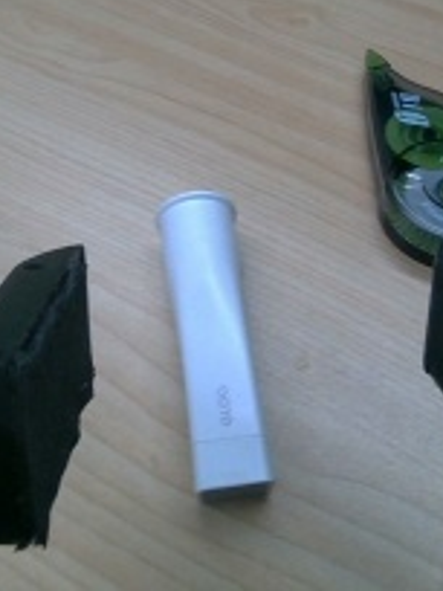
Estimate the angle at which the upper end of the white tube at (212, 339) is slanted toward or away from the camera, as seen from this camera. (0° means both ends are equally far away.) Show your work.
Ends: upper (192, 191); lower (235, 496)
Axis, lower to upper (right, down, forward): [-0.14, -0.88, 0.46]
Result: 25° away from the camera.

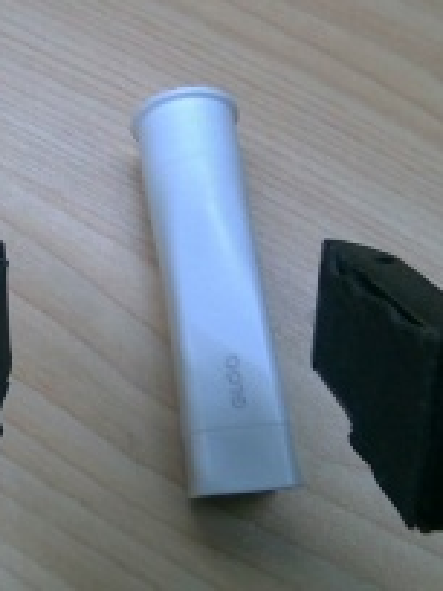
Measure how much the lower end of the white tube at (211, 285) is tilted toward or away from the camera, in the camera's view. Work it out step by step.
Ends: lower (245, 493); upper (179, 87)
Axis, upper to lower (right, down, forward): [0.15, 0.95, -0.29]
Result: 20° toward the camera.

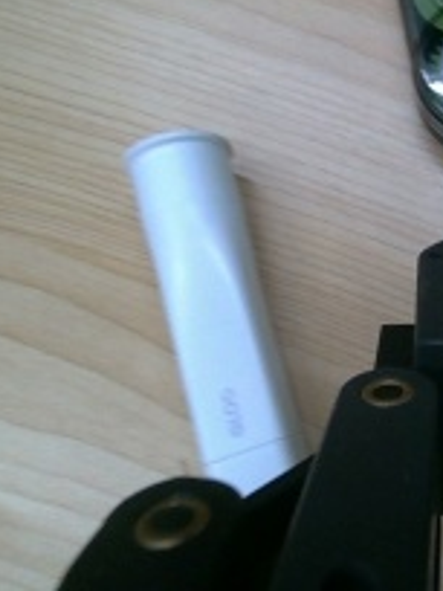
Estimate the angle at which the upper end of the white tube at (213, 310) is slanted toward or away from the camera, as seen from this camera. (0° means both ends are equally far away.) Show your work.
Ends: upper (170, 132); lower (258, 489)
Axis, lower to upper (right, down, forward): [-0.23, -0.94, 0.24]
Result: 14° away from the camera.

